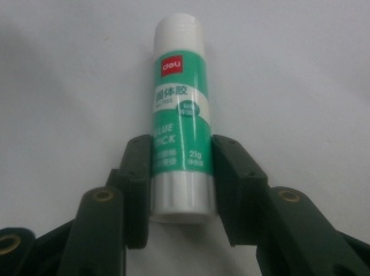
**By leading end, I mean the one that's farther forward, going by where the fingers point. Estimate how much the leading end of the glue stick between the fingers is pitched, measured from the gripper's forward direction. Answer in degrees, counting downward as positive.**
-46

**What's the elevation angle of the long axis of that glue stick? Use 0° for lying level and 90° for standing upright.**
1°

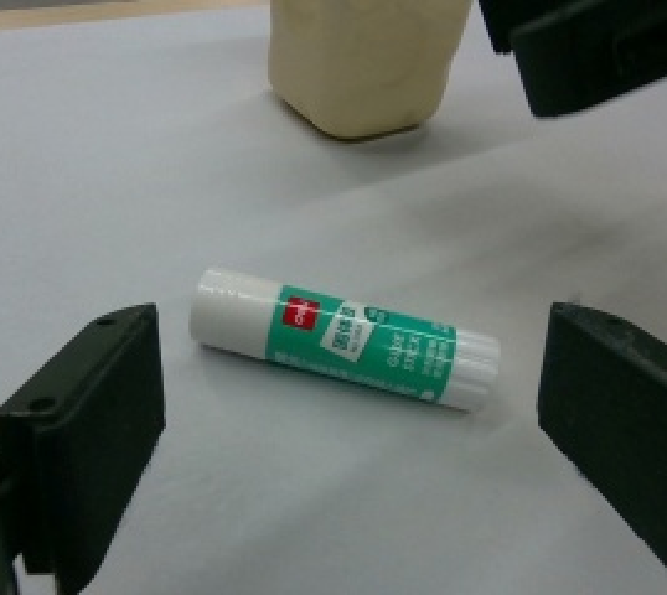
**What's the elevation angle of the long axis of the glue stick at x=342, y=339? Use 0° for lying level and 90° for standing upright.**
1°

